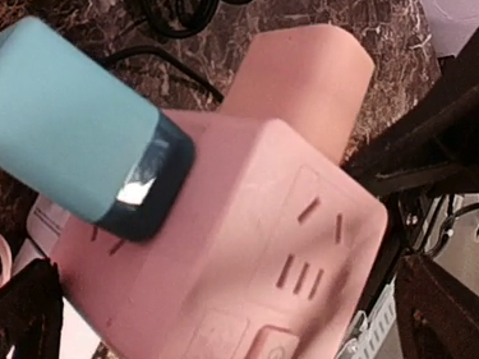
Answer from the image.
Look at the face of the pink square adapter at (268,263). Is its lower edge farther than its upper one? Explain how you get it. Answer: Normal (right, down, forward): [0.65, 0.11, -0.75]
Result: yes
